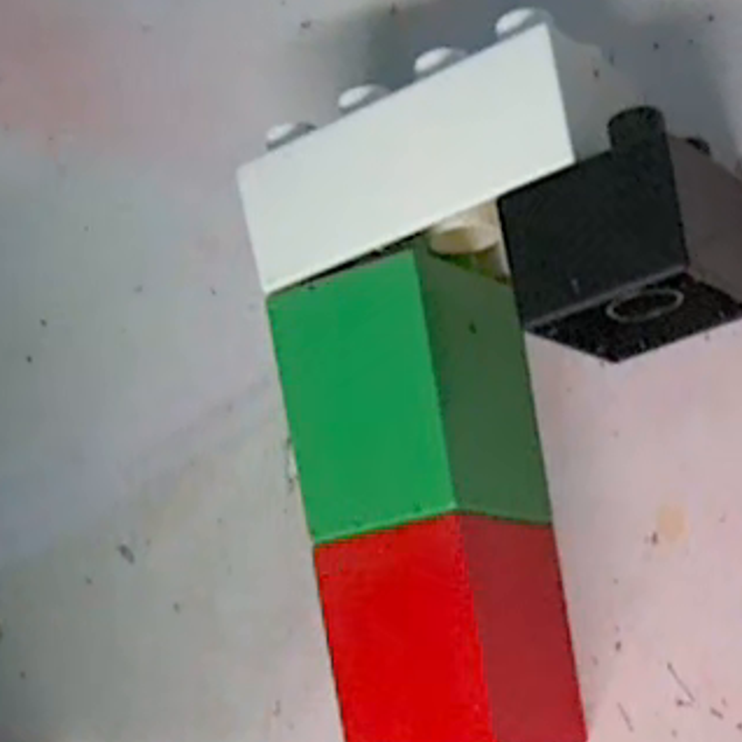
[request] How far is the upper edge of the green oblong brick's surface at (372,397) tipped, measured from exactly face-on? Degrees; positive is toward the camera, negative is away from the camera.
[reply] -7
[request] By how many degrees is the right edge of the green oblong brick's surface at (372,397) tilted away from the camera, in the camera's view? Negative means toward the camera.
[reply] -35
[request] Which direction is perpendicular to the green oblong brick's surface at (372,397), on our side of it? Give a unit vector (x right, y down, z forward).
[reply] [-0.56, -0.12, -0.82]
